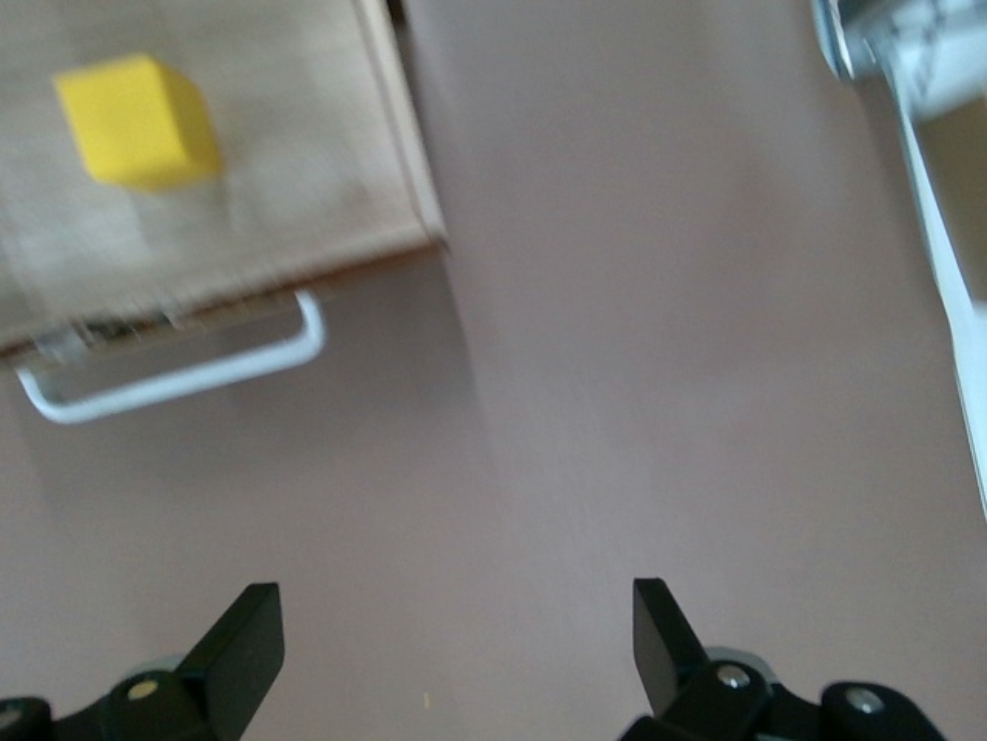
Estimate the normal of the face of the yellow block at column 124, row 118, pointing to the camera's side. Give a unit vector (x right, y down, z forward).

[-0.02, 0.05, -1.00]

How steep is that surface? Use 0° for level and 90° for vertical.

3 degrees.

